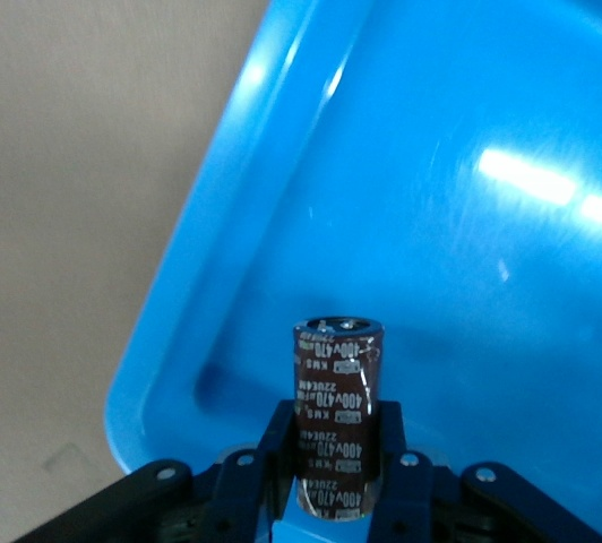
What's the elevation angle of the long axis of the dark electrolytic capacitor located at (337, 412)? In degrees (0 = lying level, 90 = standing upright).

6 degrees.

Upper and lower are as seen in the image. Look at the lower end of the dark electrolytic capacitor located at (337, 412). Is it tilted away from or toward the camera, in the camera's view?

Away.

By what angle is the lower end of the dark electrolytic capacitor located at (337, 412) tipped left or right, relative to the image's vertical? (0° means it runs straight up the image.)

0 degrees.

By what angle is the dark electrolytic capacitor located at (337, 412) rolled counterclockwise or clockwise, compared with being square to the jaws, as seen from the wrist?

Clockwise by 1 degree.

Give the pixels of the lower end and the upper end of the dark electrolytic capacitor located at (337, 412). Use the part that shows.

(338, 520) and (337, 317)

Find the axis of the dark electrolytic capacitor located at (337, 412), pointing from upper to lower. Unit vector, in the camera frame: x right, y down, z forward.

x=0.01, y=1.00, z=0.09

